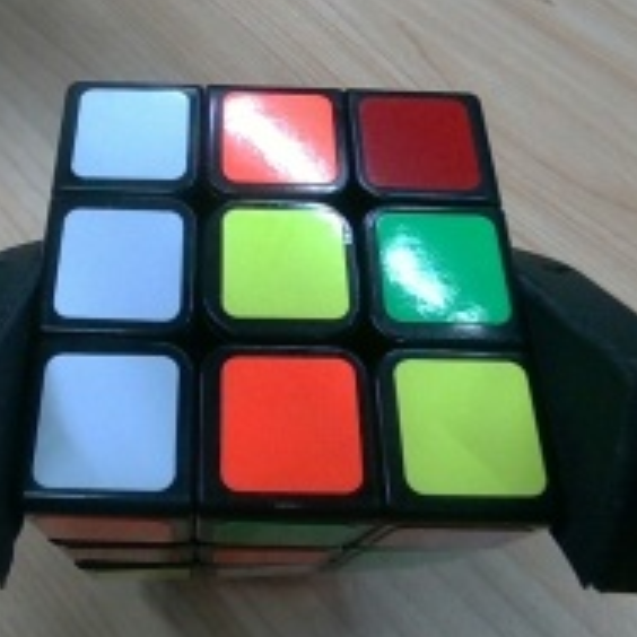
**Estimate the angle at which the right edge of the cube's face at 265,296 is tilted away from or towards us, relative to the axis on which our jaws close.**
away by 2°

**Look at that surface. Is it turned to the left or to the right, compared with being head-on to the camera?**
right

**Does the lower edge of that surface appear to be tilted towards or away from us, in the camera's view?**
towards

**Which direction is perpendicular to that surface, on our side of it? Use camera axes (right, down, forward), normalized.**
(0.19, -0.39, -0.90)

